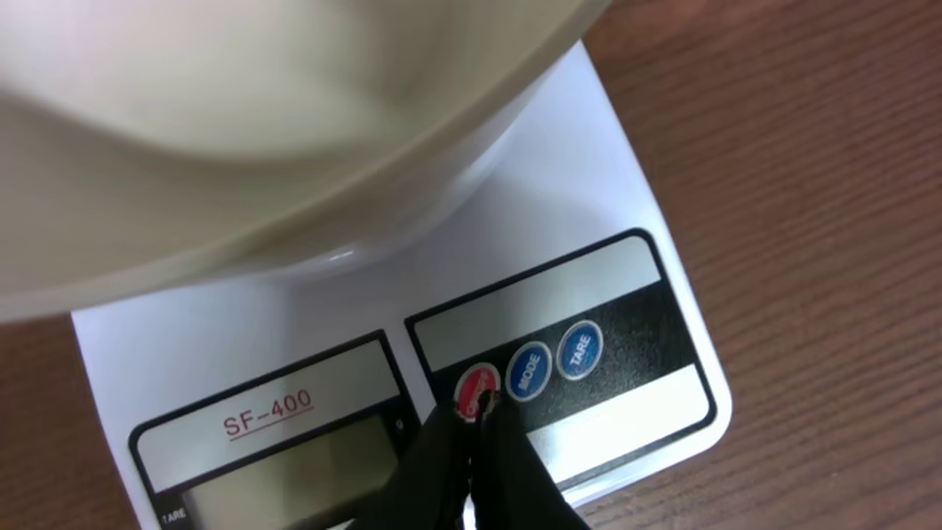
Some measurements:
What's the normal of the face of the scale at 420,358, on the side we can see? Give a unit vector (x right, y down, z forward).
[0.05, -0.05, -1.00]
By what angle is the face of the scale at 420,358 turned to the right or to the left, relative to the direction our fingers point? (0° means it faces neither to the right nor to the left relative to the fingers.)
right by 4 deg
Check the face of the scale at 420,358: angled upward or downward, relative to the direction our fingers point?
up
